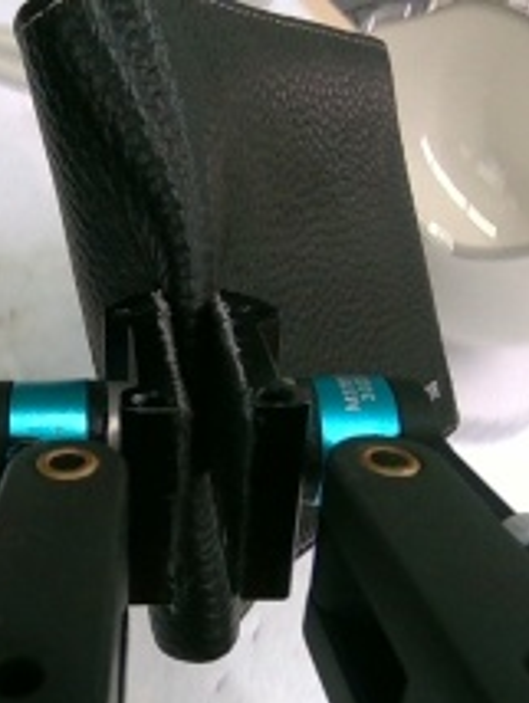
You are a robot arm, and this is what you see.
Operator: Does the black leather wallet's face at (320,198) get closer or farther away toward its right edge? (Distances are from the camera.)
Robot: Farther away
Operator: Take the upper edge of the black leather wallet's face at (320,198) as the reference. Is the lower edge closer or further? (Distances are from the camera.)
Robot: Closer
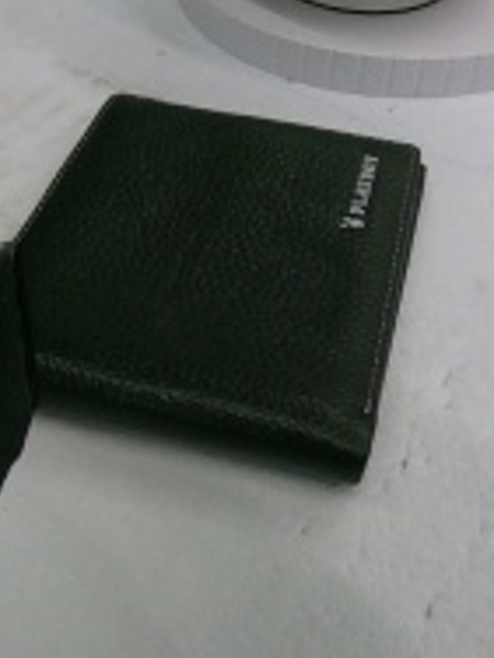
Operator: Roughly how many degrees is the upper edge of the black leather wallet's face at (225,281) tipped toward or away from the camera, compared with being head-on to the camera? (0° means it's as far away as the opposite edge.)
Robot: 44 deg away
